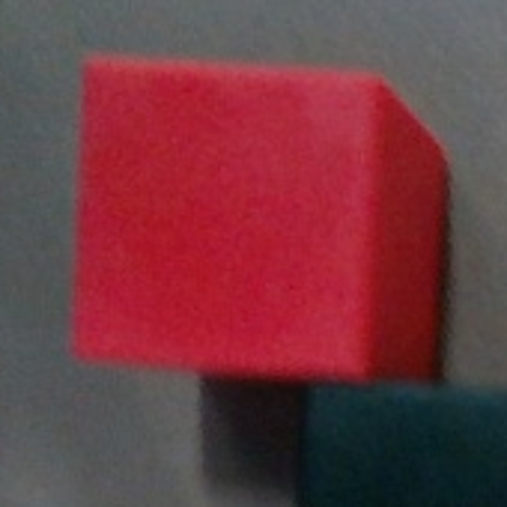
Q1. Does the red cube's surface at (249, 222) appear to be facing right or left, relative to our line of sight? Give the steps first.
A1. Normal (right, down, forward): (-0.33, -0.11, -0.94)
Result: Left.

